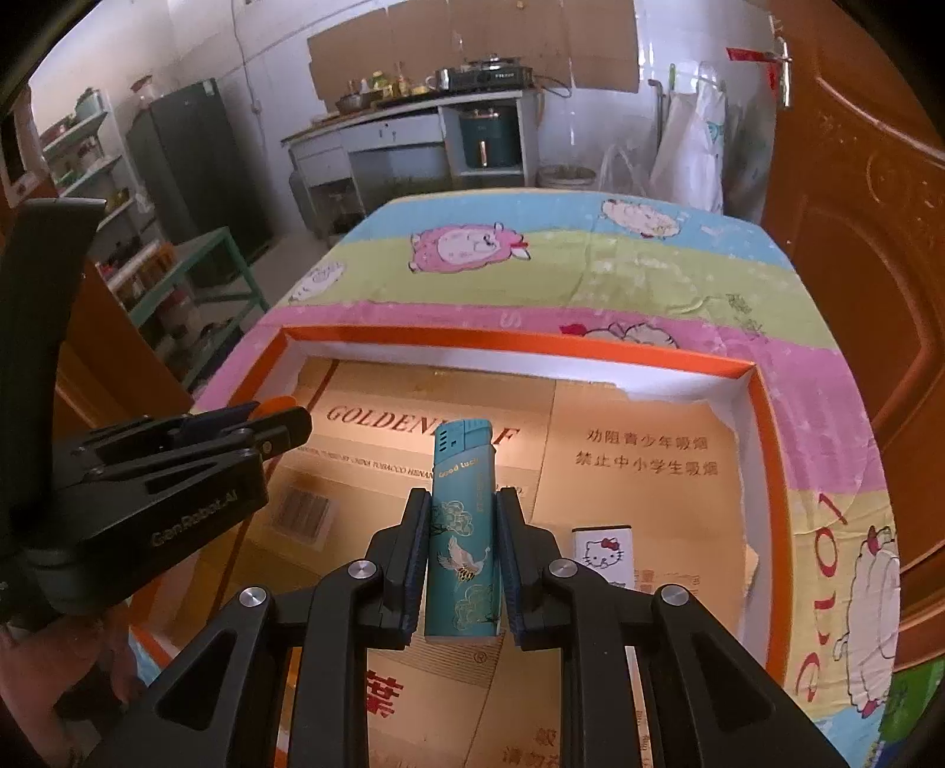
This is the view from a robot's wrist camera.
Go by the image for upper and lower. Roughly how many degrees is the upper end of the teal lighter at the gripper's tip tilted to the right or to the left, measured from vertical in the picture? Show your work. Ends: upper (464,419); lower (464,640)
Result: 0°
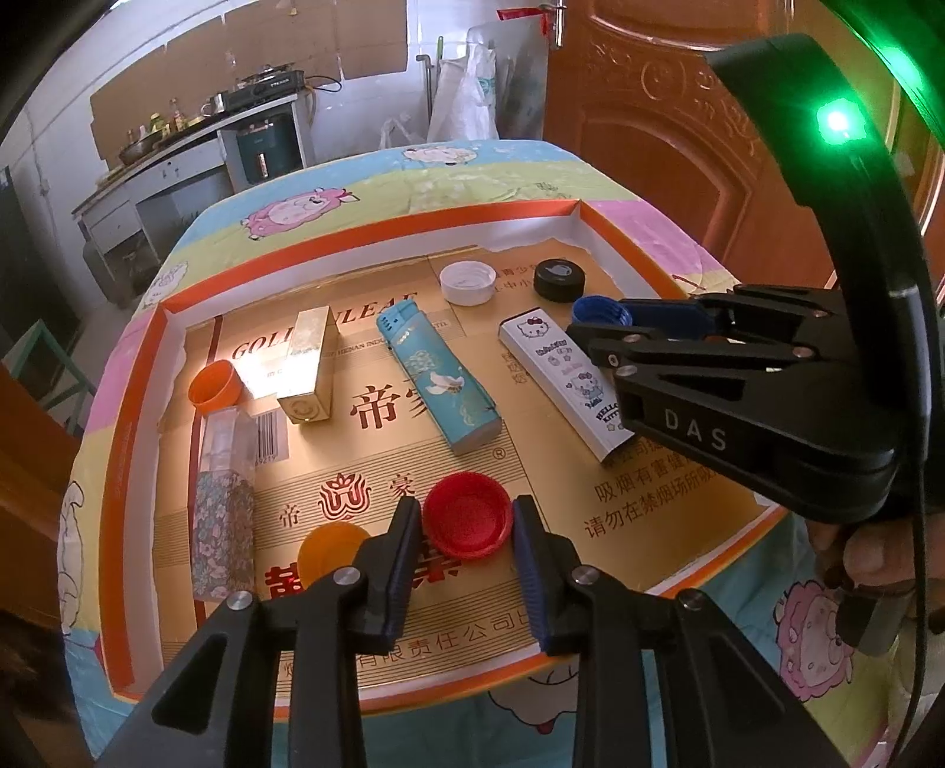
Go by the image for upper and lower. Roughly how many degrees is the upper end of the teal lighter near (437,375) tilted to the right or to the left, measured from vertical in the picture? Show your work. Ends: upper (390,306); lower (484,444)
Result: 35° left
